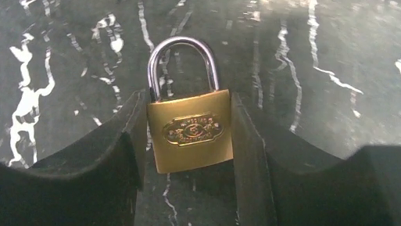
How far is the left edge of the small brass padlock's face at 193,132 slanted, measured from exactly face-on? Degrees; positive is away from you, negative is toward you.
5

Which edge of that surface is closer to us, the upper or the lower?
Upper.

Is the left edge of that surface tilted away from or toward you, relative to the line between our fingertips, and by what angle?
Away by 5 degrees.

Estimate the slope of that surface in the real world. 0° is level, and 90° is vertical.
10 degrees.

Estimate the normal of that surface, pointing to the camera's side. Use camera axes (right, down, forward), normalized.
x=-0.07, y=0.26, z=-0.96

